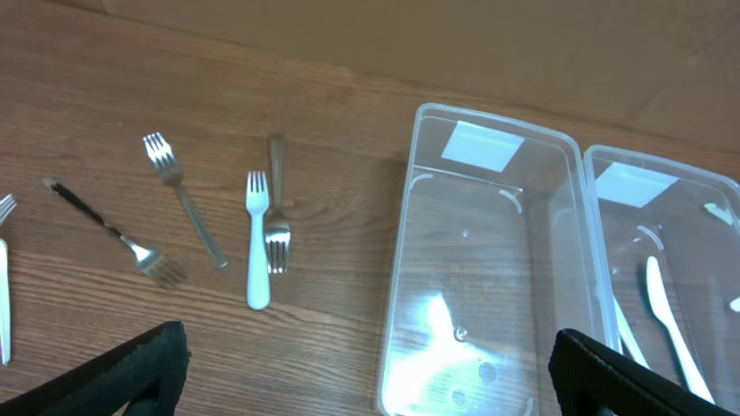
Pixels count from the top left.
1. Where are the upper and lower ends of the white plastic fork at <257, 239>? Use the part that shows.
<257, 171> and <258, 309>
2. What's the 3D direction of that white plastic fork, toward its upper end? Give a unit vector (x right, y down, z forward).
x=-0.15, y=-0.85, z=0.50
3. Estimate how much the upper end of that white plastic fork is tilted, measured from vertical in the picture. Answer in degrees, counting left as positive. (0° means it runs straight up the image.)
0
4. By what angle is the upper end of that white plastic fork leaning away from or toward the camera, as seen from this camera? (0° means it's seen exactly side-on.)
28 degrees away from the camera
